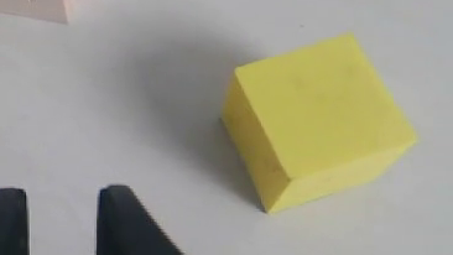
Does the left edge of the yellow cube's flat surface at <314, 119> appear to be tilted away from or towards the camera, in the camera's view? towards the camera
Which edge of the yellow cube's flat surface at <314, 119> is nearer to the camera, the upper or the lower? the lower edge
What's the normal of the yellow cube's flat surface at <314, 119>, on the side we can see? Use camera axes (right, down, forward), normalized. [0.10, -0.36, -0.93]
